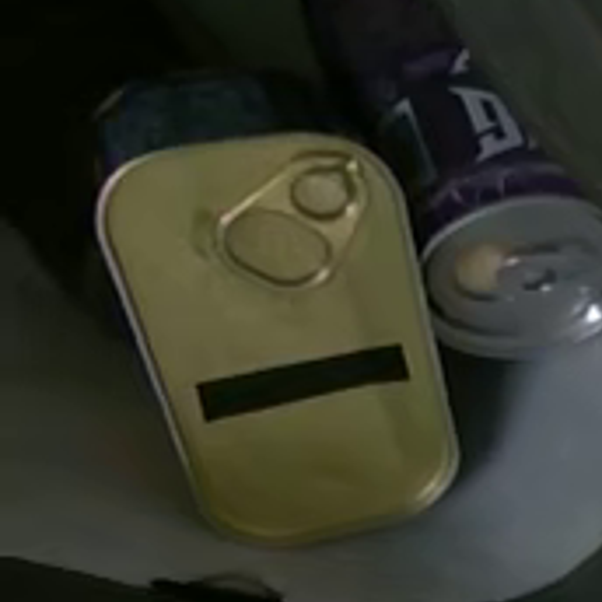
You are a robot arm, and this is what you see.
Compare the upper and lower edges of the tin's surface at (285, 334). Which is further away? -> the lower edge
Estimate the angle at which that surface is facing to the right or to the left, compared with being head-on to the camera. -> 6 degrees to the right
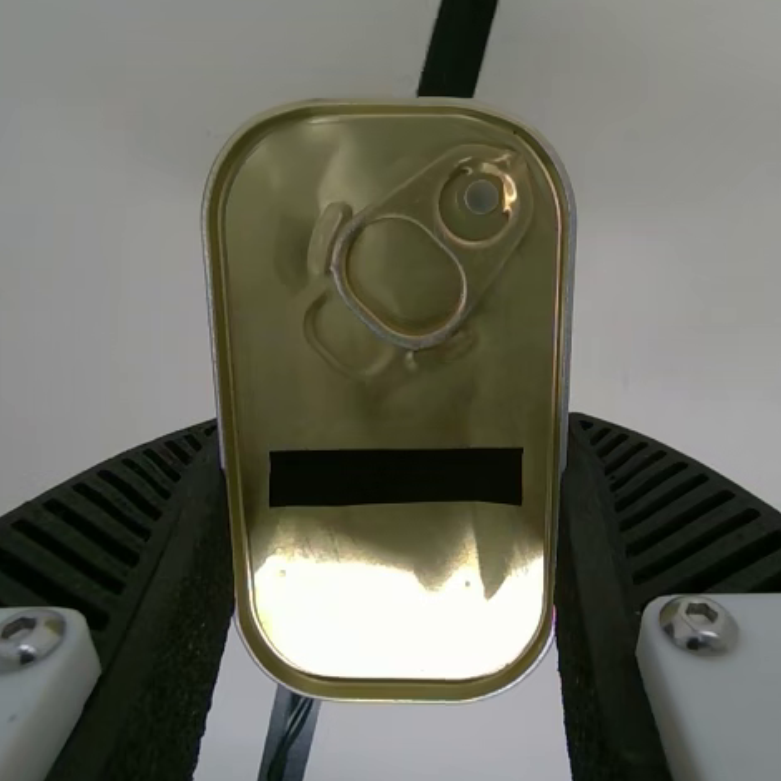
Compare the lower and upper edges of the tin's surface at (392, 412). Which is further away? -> the lower edge
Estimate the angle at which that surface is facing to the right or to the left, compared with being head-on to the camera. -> 4 degrees to the left
